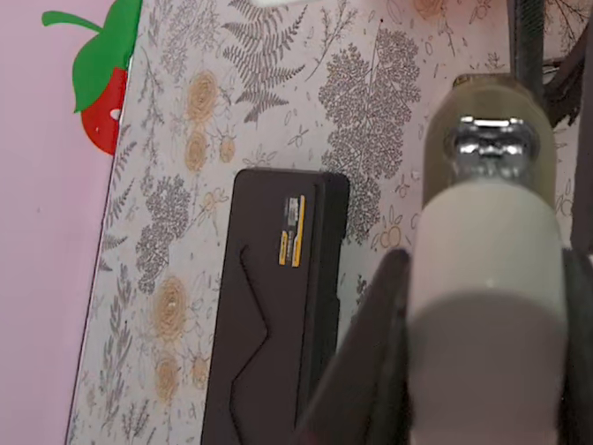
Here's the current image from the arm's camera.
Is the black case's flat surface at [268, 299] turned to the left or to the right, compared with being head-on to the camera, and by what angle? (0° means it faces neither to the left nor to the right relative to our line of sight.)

49° to the left.

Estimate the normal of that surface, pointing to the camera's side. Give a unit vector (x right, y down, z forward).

(-0.73, 0.06, -0.68)

